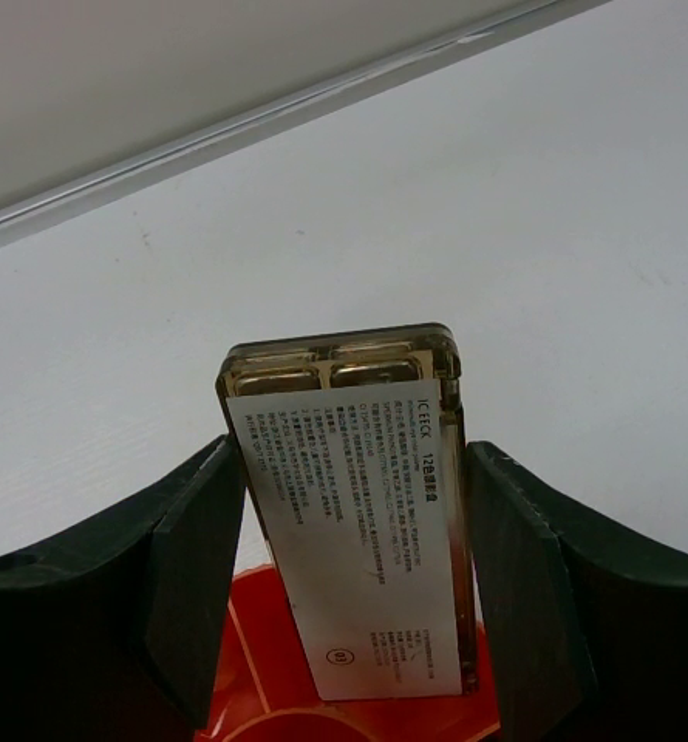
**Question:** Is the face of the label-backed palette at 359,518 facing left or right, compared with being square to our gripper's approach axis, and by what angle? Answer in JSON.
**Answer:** {"direction": "left", "degrees": 4}

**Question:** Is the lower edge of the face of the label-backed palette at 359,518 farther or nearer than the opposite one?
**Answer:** Farther

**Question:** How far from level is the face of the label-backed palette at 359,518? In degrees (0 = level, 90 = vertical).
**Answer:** 57°

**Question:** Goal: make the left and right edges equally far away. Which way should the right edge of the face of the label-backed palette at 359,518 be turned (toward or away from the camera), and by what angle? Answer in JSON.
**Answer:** {"turn": "away", "degrees": 6}

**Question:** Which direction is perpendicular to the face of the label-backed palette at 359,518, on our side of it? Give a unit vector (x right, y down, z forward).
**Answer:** [-0.09, 0.49, -0.87]

